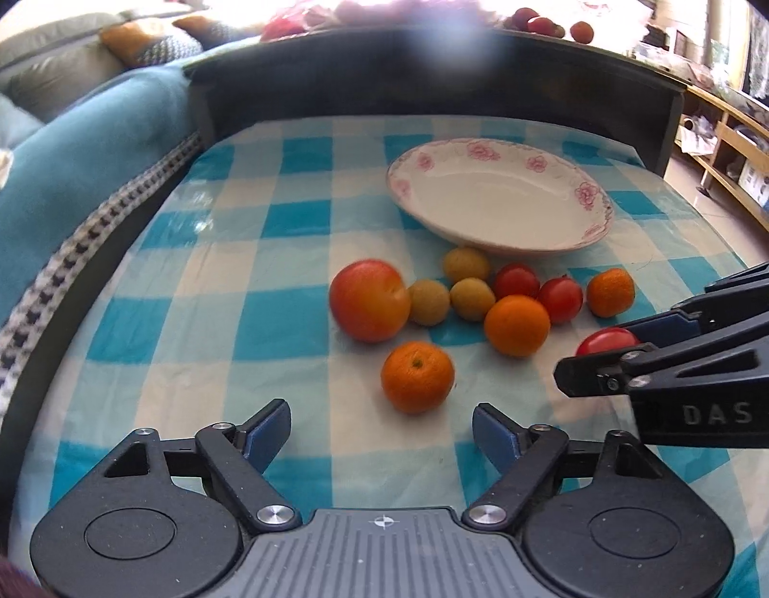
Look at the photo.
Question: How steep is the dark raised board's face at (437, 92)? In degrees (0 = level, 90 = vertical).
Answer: 89 degrees

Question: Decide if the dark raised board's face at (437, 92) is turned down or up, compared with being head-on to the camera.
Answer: Down

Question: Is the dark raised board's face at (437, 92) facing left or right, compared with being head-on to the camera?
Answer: Right

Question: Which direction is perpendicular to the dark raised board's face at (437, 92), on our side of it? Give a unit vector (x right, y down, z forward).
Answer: x=0.09, y=0.73, z=-0.68

